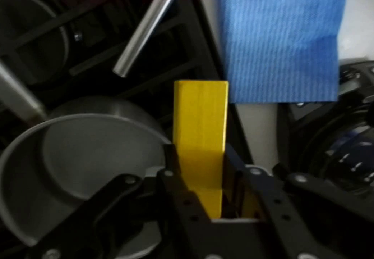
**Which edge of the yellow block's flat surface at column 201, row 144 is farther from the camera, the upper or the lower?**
the lower edge

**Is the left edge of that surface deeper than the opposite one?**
nope

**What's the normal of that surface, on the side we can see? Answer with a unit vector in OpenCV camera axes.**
x=0.15, y=0.13, z=-0.98

